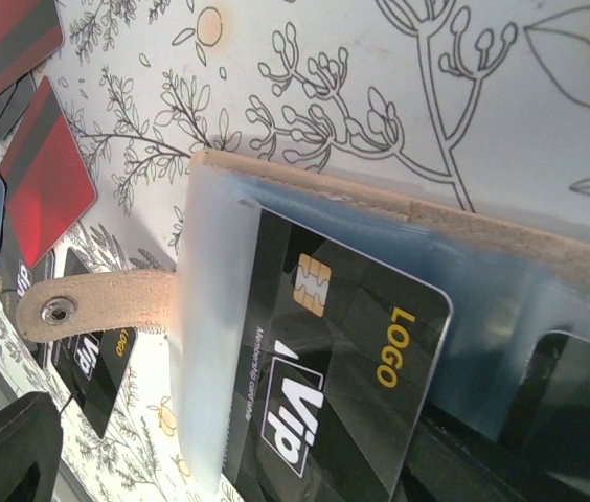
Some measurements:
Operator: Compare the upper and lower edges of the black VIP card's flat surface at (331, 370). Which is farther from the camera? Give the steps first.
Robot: Normal (right, down, forward): (-0.69, 0.15, -0.71)
Result: the lower edge
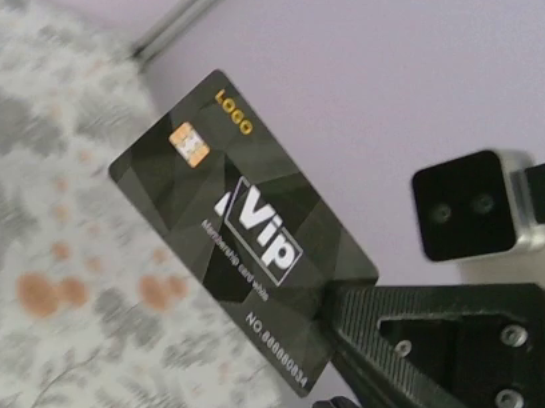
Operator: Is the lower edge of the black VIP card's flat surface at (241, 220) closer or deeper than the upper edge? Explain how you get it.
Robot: Normal (right, down, forward): (0.62, -0.20, -0.76)
Result: closer
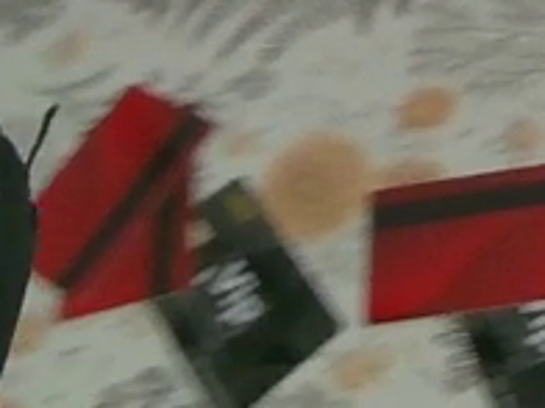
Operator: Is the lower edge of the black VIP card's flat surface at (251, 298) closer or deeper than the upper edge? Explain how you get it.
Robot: Normal (right, down, forward): (-0.34, -0.46, -0.82)
Result: closer
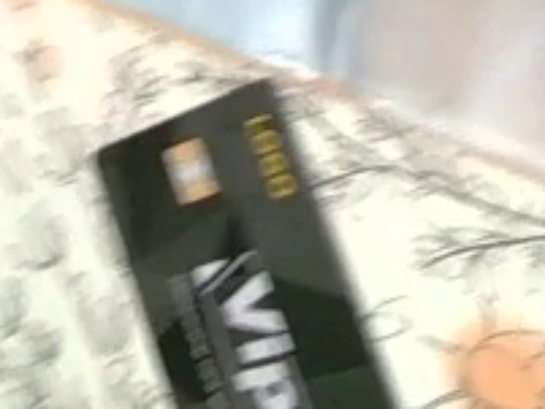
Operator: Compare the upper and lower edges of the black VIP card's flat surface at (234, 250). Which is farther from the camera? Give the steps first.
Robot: Normal (right, down, forward): (-0.59, 0.27, -0.76)
Result: the lower edge
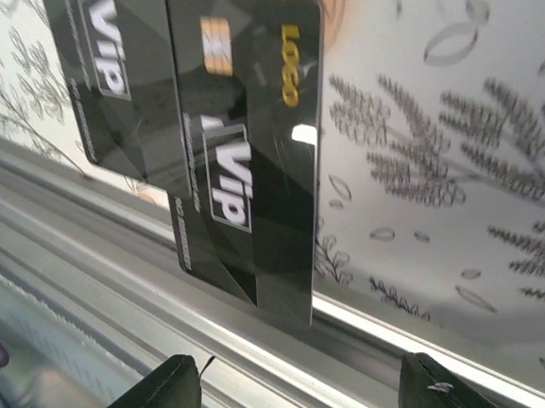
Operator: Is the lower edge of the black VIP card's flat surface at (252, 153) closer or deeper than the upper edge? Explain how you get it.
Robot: Normal (right, down, forward): (-0.58, 0.38, -0.72)
Result: deeper
